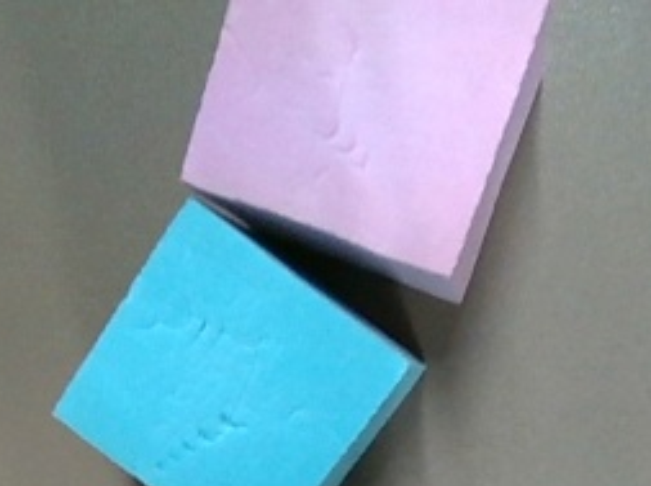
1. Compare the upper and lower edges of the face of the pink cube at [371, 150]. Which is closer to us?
The lower edge.
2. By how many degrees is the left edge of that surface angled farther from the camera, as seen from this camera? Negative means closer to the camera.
6
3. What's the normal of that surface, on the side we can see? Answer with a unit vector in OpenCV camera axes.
[-0.15, -0.13, -0.98]
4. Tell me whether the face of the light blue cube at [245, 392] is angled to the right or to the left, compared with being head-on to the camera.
To the left.
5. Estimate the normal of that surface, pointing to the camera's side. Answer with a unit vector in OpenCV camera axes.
[-0.16, -0.15, -0.98]
